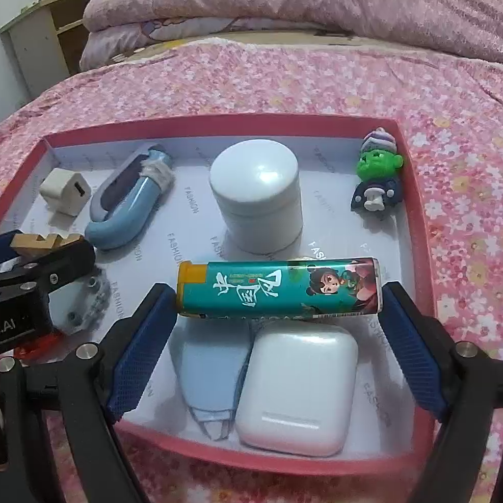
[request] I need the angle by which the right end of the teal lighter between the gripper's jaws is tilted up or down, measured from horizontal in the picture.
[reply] up by 1 degree
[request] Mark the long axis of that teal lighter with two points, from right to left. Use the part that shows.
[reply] (381, 286) and (177, 290)
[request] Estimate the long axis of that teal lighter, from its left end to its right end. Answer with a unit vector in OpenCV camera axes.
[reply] [0.99, -0.02, -0.17]
